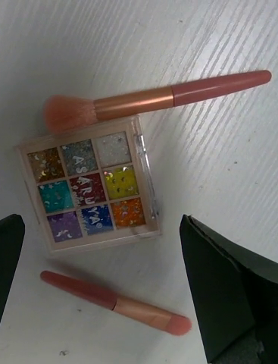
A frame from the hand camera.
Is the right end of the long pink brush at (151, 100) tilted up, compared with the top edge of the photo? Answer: yes
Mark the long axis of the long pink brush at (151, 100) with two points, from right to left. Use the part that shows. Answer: (270, 76) and (45, 121)
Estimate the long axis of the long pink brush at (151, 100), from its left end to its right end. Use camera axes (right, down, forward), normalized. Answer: [0.98, -0.18, 0.02]
